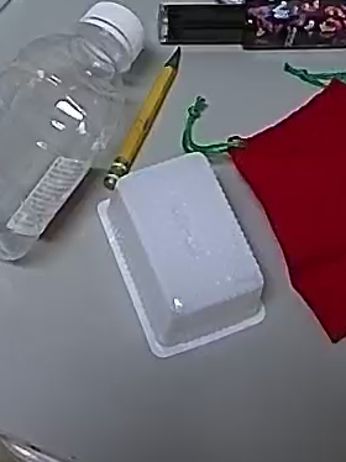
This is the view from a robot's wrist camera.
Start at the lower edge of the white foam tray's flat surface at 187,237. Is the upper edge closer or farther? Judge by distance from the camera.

Farther.

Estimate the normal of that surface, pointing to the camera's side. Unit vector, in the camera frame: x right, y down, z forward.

x=0.07, y=-0.41, z=-0.91

